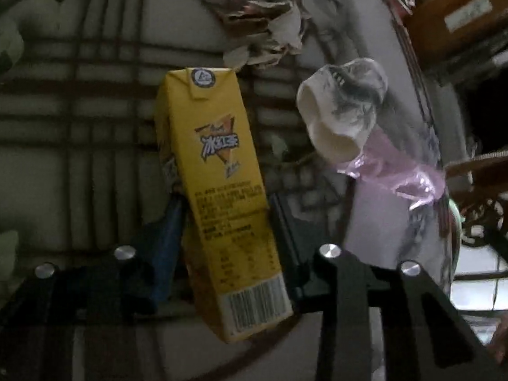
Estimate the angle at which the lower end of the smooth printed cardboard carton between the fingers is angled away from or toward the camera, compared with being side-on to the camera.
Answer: 3° away from the camera
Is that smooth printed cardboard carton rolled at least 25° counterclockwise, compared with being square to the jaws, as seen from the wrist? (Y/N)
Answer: N
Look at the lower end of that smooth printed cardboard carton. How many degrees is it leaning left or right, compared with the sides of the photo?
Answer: 13° right
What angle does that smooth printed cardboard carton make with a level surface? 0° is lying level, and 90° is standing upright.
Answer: 1°
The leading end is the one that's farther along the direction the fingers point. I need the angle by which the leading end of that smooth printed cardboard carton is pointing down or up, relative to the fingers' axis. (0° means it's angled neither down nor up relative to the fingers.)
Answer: 62° up
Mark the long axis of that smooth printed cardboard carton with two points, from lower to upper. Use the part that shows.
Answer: x=253, y=338 and x=193, y=66
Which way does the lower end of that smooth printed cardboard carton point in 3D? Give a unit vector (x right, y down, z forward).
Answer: [0.23, 0.97, 0.01]
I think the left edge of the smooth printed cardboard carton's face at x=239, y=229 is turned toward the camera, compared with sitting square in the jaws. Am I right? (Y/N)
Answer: Y
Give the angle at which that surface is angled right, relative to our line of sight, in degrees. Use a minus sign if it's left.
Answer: 23
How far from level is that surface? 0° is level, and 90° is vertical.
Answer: 3°
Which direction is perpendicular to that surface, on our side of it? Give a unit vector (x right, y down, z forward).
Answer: [0.44, -0.08, -0.90]
